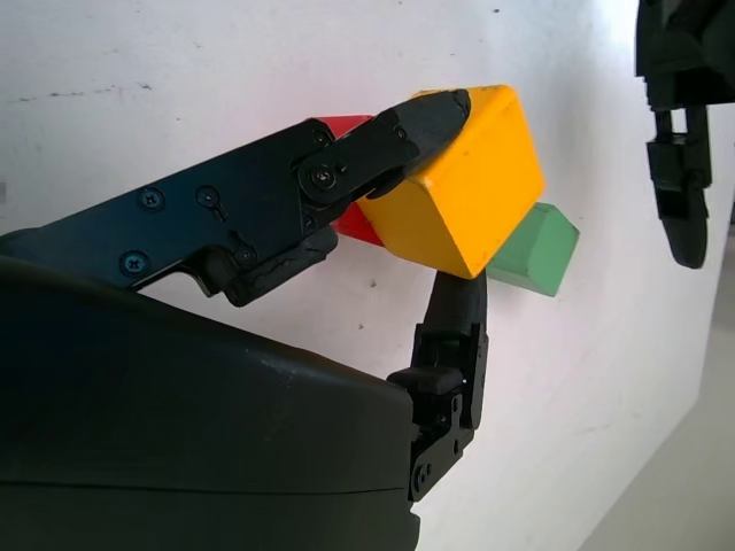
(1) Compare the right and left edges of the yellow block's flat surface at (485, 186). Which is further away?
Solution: the right edge
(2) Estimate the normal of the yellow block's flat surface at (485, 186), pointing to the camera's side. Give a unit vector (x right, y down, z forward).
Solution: x=0.59, y=0.21, z=-0.78
